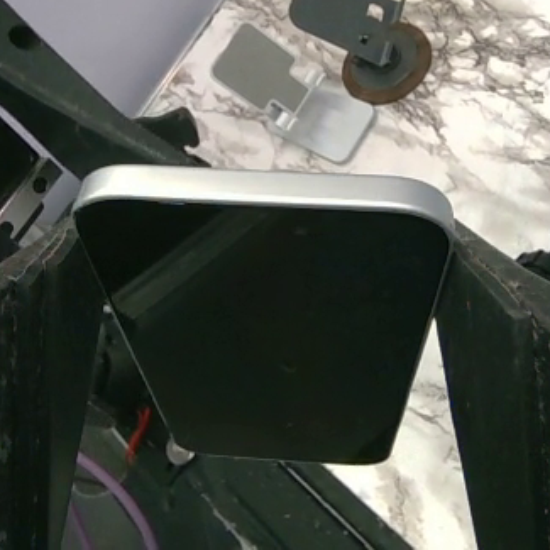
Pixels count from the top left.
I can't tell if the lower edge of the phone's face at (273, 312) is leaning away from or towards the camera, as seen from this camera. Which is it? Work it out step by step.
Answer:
Normal (right, down, forward): [-0.08, 0.83, -0.56]
Result: Away.
